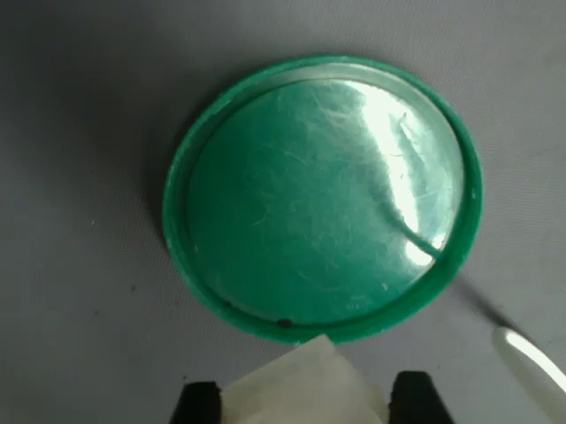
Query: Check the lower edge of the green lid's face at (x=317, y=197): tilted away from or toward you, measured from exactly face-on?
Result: away
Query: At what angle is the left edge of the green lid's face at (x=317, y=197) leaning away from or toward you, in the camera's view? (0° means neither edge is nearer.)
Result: 7 degrees toward
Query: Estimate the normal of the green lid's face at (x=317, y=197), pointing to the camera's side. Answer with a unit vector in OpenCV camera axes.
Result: x=0.06, y=0.41, z=-0.91
